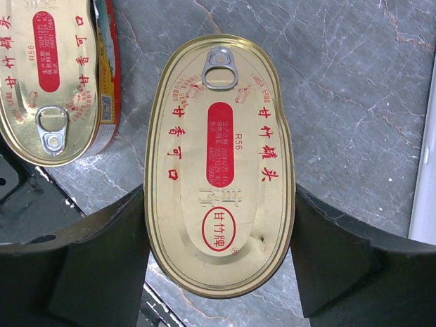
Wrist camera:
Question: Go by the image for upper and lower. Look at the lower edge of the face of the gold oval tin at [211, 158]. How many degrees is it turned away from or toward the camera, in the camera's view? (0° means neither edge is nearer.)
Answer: 13 degrees toward the camera

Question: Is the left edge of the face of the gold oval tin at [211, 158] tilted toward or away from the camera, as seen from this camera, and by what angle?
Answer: 1 degree away from the camera

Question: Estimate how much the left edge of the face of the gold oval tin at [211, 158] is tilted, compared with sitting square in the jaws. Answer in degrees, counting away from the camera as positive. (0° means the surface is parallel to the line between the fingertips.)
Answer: -1

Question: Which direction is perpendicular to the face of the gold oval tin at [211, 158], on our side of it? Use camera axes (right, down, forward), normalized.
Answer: (0.01, -0.21, -0.98)

